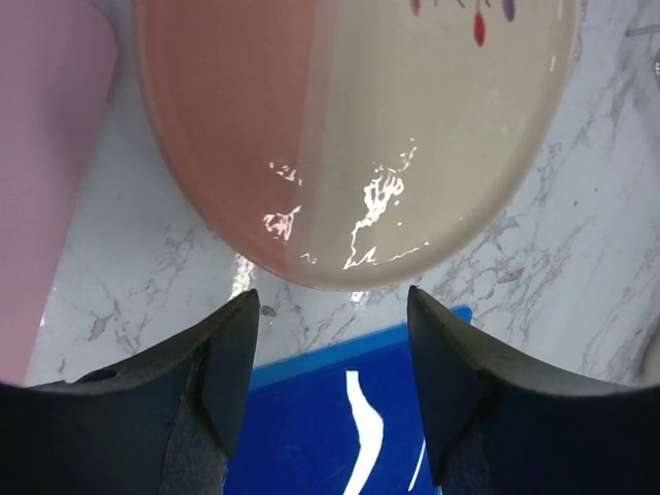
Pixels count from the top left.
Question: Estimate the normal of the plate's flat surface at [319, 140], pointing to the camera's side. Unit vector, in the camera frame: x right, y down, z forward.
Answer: [0.53, 0.37, -0.76]

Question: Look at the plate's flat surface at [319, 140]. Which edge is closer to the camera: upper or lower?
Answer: upper

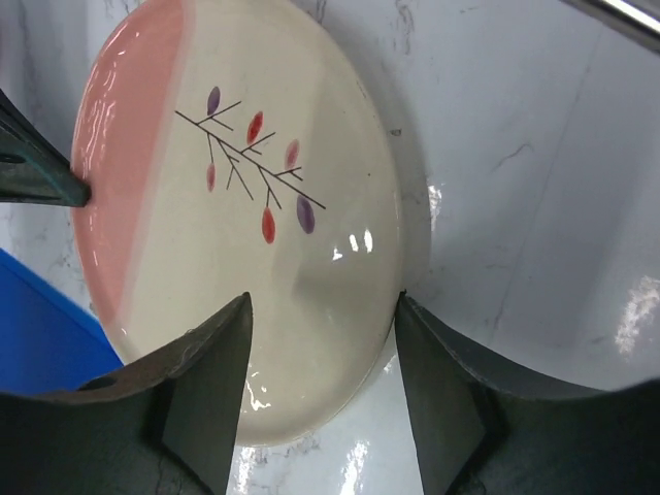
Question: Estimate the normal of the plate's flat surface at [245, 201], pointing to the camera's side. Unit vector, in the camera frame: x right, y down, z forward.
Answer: [-0.52, 0.14, -0.84]

